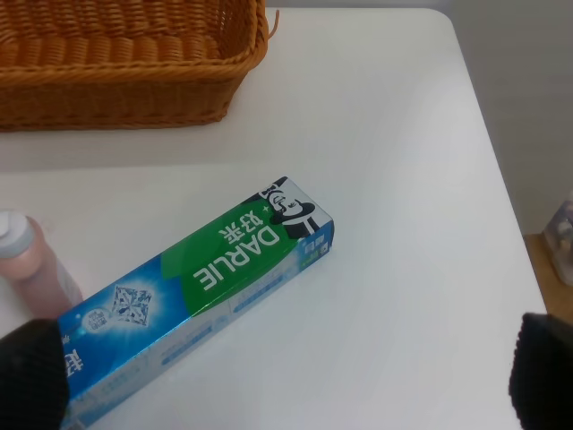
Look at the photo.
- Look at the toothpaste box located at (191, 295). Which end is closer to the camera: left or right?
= the left end
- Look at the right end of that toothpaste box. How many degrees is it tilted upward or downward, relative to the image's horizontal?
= 36 degrees upward
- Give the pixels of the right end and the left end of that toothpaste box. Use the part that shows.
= (320, 202) and (42, 402)
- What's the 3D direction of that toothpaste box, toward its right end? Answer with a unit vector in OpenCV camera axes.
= (0.75, -0.53, 0.41)
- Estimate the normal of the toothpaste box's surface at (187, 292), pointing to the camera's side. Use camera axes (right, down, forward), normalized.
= (0.02, -0.59, -0.80)
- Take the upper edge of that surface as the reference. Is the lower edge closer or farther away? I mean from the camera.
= closer
